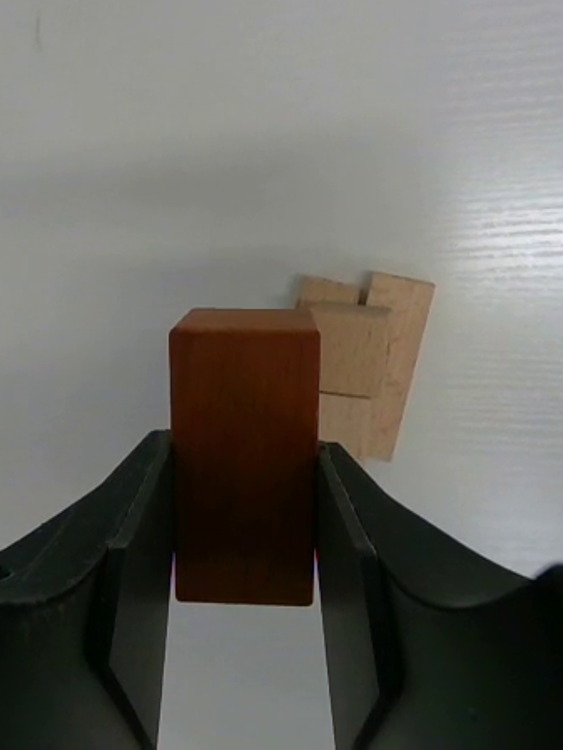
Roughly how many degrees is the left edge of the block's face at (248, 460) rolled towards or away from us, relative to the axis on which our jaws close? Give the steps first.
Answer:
Normal (right, down, forward): x=-0.03, y=0.22, z=-0.97
Line between the fingertips: x=1.00, y=-0.01, z=0.05
Result: away by 4°
